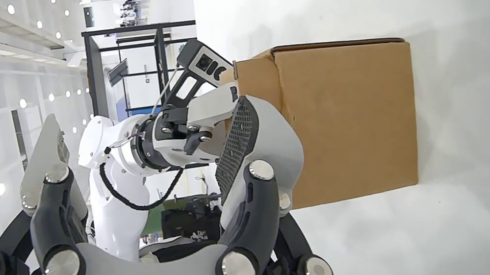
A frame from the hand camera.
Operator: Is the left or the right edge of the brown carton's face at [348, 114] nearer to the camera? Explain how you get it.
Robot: Normal (right, down, forward): [0.20, 0.16, -0.97]
Result: Left
